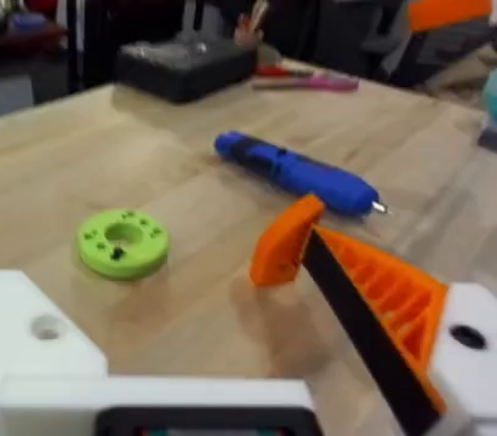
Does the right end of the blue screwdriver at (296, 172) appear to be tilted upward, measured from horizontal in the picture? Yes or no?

no

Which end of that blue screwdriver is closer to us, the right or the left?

right

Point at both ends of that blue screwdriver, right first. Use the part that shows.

(386, 212) and (216, 138)

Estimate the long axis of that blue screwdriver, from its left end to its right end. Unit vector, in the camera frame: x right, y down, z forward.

[0.79, 0.45, -0.42]

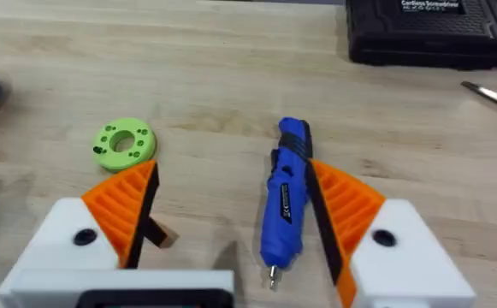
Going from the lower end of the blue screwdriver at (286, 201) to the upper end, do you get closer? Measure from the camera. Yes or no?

no

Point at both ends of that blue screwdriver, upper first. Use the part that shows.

(297, 118) and (273, 289)

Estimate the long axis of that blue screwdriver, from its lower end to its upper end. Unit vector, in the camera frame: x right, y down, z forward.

[0.19, -0.86, 0.48]

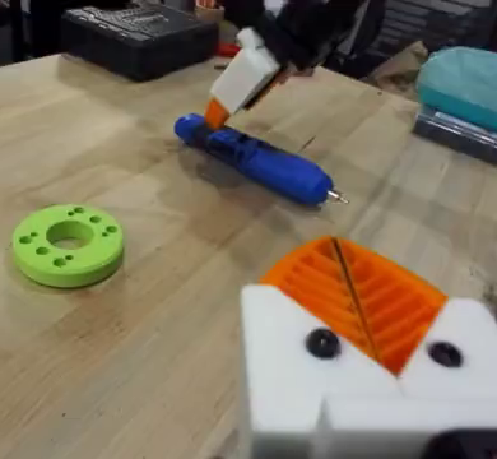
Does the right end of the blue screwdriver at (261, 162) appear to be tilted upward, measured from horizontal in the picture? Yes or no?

no

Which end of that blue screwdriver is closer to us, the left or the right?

right

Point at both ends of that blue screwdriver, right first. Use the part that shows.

(347, 201) and (175, 123)

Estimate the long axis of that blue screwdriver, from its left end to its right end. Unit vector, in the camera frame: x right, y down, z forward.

[0.84, 0.44, -0.33]

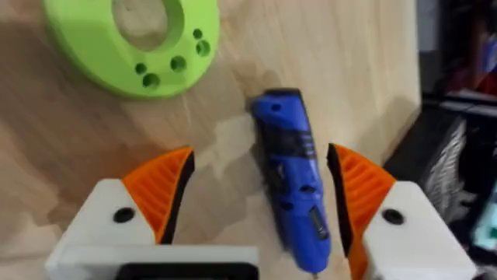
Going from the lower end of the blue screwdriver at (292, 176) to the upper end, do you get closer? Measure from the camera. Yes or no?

yes

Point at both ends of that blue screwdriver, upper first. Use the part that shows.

(274, 88) and (311, 274)

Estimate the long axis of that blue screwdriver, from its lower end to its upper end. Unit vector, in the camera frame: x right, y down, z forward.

[-0.23, -0.89, -0.39]

